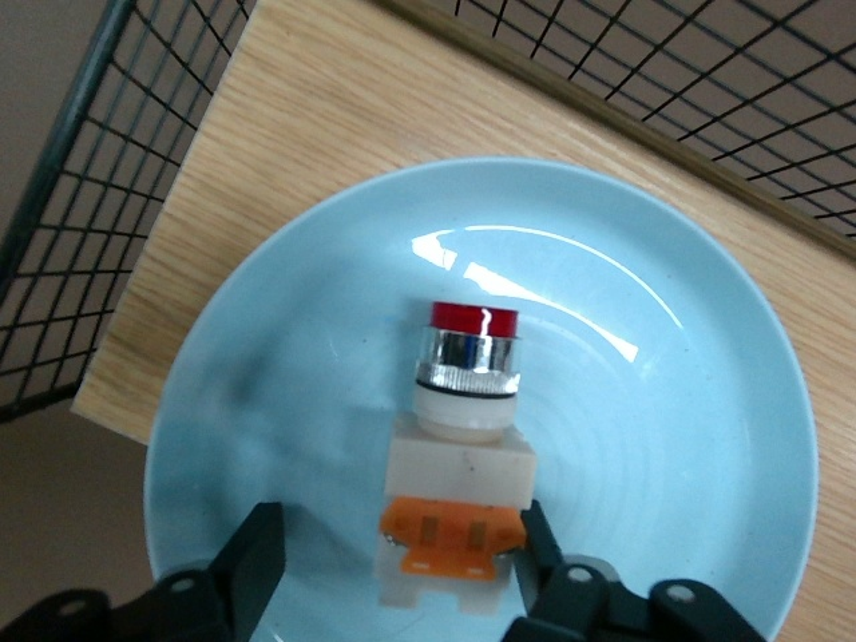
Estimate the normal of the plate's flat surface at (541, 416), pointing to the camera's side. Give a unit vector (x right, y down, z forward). x=0.03, y=0.11, z=-0.99
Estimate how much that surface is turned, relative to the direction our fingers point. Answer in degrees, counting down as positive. 2
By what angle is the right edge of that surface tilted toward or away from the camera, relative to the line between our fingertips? 2 deg away
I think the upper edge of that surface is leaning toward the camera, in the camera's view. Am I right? Yes
